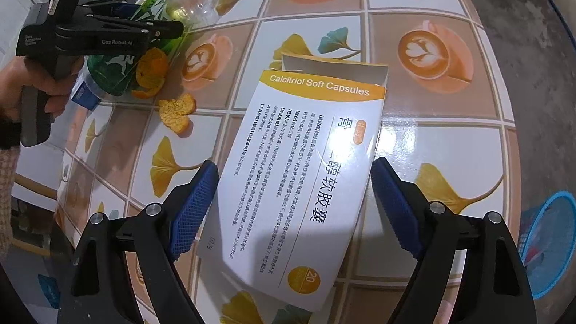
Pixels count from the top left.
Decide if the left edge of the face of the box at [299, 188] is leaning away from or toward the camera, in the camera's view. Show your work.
Normal (right, down, forward): x=-0.31, y=-0.17, z=-0.94
Result: Away
